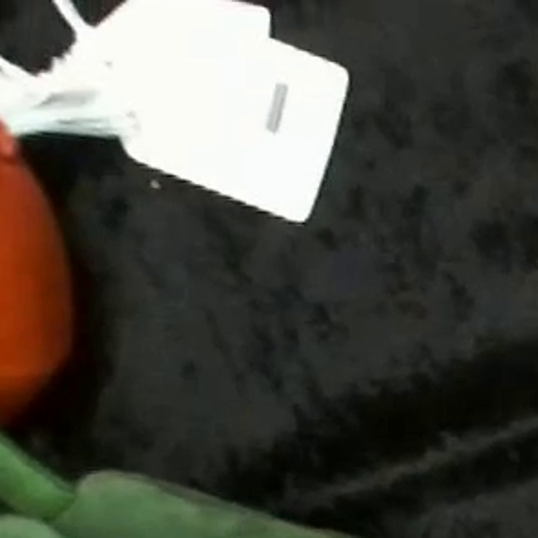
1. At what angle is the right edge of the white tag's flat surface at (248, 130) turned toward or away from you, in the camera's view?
toward me by 19 degrees
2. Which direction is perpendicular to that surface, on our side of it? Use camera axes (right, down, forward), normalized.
x=-0.31, y=-0.01, z=-0.95
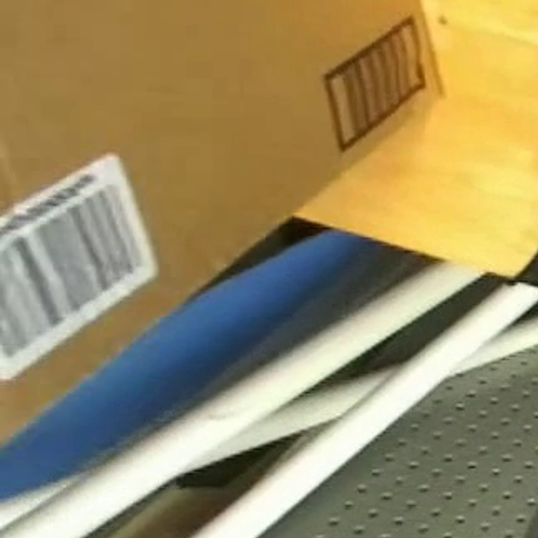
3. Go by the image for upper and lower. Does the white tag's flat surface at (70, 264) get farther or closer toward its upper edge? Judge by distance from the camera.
closer
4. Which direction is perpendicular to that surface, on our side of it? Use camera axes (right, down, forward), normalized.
x=0.84, y=0.19, z=-0.50
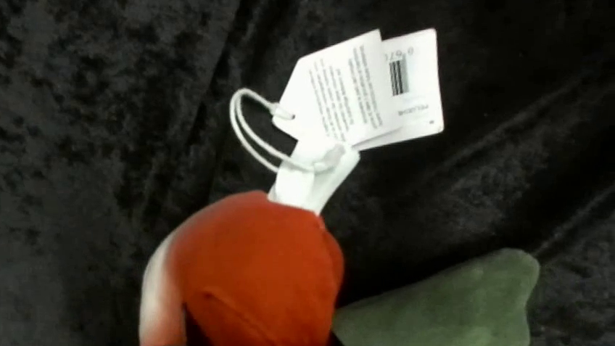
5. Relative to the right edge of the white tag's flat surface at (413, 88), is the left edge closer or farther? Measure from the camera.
closer
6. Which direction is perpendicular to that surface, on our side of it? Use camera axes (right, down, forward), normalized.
x=0.20, y=0.16, z=-0.97
